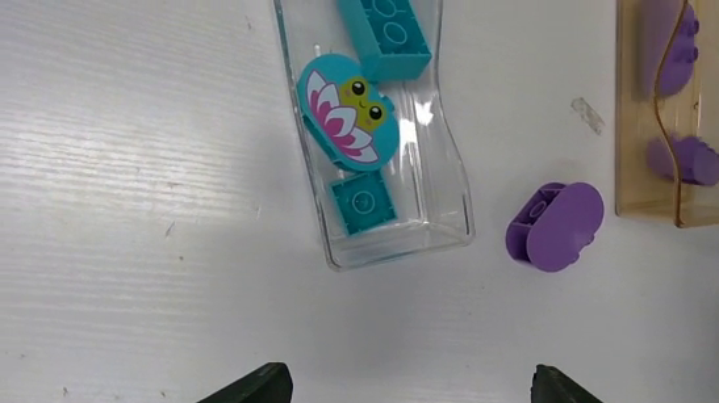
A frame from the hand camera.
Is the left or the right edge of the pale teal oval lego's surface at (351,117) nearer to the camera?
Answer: the left edge
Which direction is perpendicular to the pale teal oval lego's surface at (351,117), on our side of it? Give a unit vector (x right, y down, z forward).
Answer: x=0.20, y=0.02, z=-0.98
